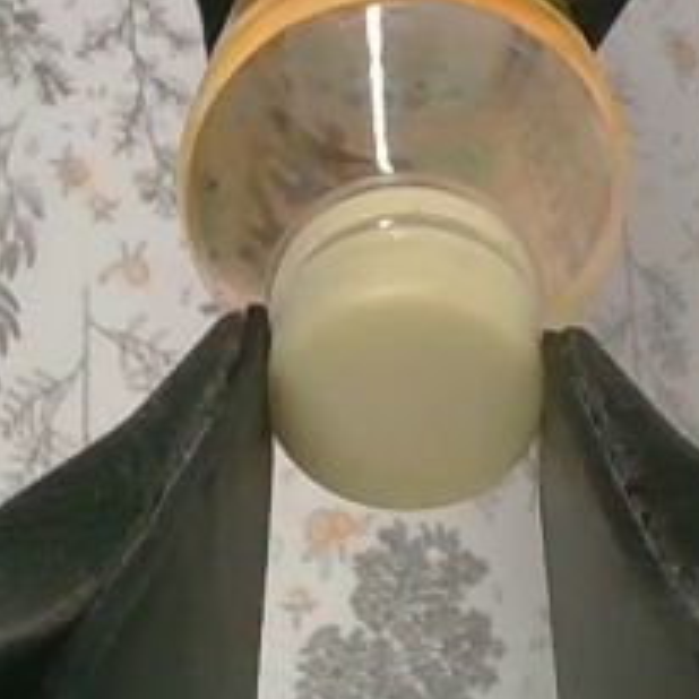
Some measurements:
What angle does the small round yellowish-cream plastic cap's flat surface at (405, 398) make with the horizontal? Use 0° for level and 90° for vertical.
52 degrees
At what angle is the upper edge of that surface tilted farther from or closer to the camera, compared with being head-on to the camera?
closer by 34 degrees
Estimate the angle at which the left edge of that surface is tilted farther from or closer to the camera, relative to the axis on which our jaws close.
closer by 2 degrees
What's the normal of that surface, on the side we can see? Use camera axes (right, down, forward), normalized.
[-0.02, 0.54, -0.84]
